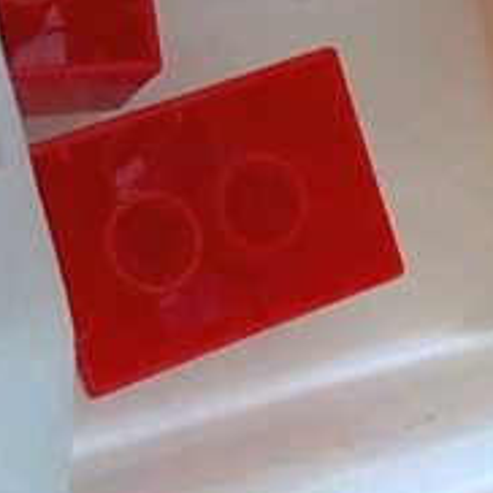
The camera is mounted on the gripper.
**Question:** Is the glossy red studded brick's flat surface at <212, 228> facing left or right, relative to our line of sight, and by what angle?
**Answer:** right by 25°

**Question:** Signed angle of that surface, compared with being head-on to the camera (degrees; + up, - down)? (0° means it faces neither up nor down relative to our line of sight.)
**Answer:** 7

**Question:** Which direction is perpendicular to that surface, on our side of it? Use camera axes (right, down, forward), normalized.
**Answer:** (0.45, -0.10, -0.89)

